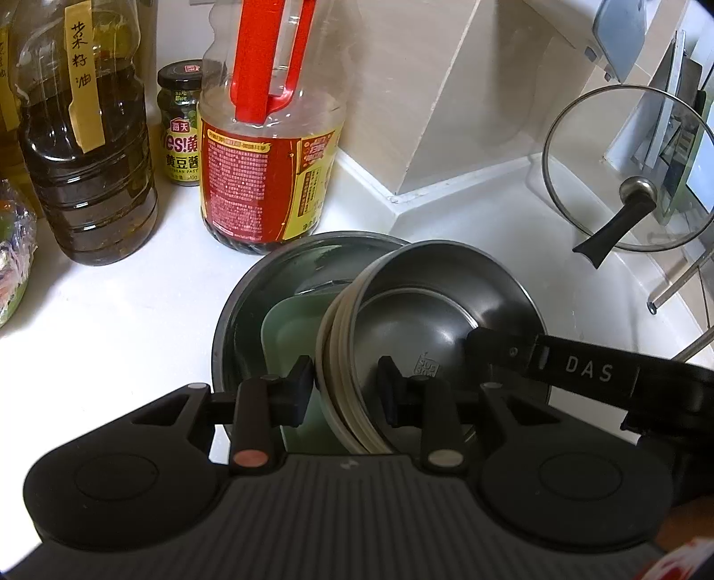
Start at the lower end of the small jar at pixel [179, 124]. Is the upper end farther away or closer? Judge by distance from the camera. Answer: closer
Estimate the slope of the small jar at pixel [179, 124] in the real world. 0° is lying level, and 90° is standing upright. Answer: 84°
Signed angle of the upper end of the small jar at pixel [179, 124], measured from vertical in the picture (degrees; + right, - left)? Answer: -1
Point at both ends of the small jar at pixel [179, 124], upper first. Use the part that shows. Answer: [181, 61] and [182, 187]
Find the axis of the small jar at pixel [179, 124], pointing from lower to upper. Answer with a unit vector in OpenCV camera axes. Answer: (0.24, -0.65, -0.72)
